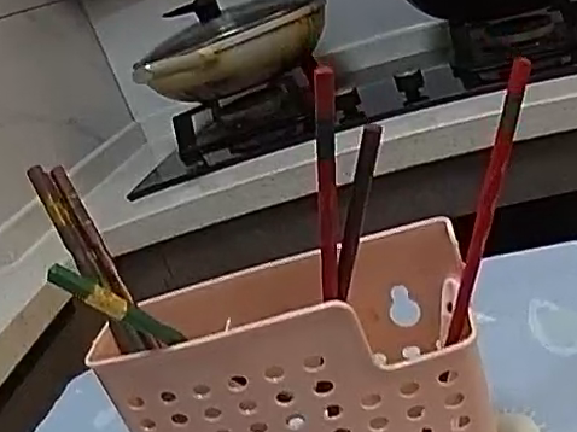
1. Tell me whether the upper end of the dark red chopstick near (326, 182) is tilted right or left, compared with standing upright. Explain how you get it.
Ends: upper (322, 65); lower (330, 301)
Axis, lower to upper (right, down, forward): (-0.05, -0.93, -0.37)
Up: (-0.34, -0.89, -0.31)
Result: Right
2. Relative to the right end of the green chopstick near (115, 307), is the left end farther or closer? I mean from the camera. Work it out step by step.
Ends: left (48, 270); right (183, 344)
Axis, right to left (right, down, forward): (-0.72, -0.53, -0.45)
Result: Closer
